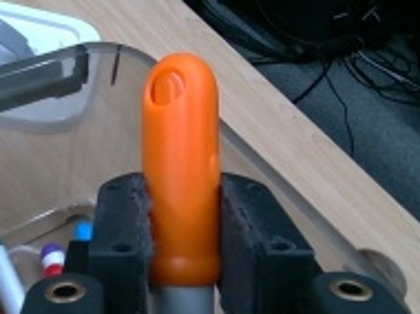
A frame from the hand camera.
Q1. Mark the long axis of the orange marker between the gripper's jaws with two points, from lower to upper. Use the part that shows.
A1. (x=189, y=286) and (x=176, y=54)

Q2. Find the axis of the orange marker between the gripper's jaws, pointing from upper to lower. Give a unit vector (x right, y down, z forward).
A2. x=0.07, y=0.98, z=-0.19

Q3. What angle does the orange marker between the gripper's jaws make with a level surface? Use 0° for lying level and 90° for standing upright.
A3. 31°

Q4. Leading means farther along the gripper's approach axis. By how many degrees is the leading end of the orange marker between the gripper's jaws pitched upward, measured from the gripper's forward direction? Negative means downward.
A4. 64

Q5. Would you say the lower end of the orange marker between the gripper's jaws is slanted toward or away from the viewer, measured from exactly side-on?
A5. toward

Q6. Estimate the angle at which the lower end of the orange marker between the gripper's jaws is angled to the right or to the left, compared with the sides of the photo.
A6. 3° right

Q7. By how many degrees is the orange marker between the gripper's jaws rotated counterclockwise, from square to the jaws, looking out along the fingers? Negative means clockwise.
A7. 3

